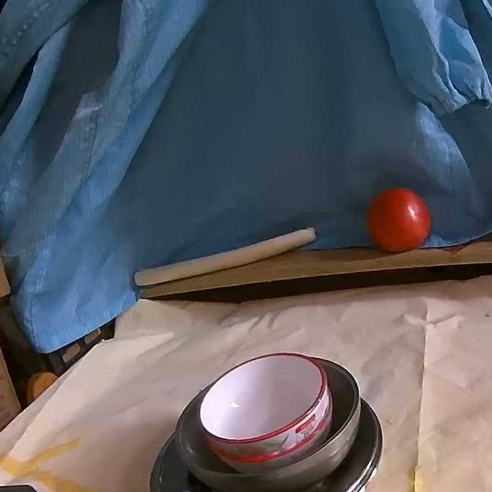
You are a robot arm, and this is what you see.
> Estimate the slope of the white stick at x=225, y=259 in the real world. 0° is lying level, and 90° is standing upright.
1°.
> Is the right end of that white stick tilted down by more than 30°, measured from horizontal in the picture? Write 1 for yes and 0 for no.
0
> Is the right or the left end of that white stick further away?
Left.
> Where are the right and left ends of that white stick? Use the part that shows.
x=316, y=238 and x=135, y=284
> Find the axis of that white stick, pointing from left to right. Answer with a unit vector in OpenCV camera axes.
x=0.96, y=-0.23, z=-0.18
